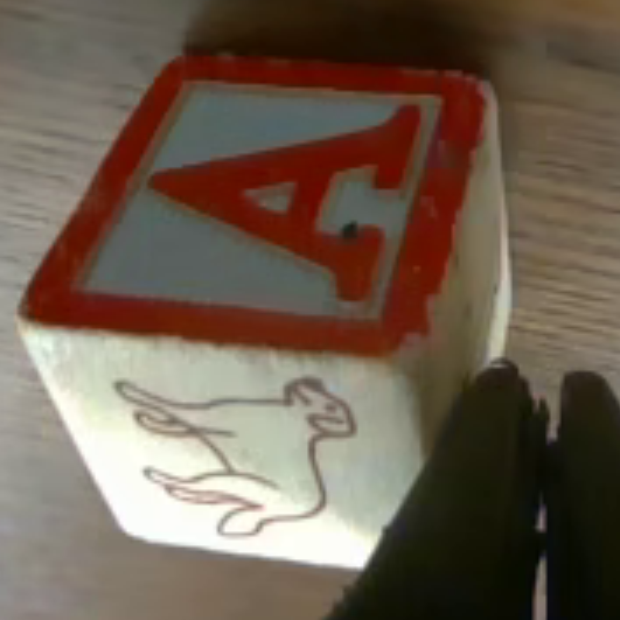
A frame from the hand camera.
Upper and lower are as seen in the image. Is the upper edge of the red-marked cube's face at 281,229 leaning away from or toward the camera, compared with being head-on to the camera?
Away
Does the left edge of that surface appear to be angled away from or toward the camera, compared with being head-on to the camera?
Away
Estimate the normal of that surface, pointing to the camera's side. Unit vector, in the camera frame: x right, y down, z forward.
[-0.21, -0.50, -0.84]
